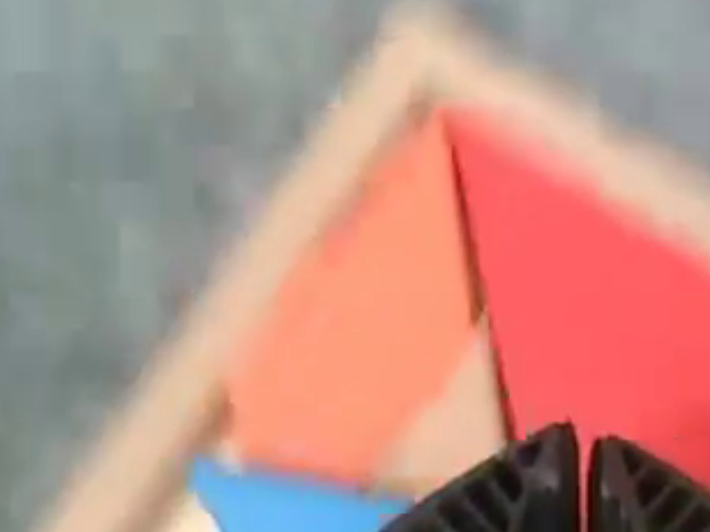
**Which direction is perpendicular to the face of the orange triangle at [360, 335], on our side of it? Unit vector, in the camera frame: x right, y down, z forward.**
x=-0.27, y=-0.22, z=-0.94

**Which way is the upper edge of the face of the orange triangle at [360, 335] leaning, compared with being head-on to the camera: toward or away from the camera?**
away

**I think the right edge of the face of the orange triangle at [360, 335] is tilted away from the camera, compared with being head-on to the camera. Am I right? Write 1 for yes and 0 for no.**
0

